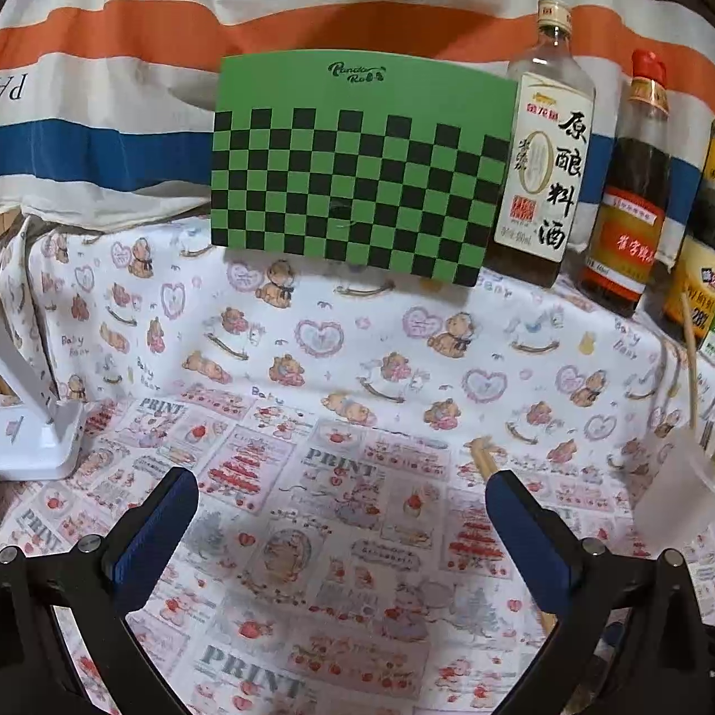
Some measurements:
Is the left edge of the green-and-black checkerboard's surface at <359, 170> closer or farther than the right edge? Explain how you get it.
Normal (right, down, forward): [-0.16, 0.54, -0.83]
Result: farther

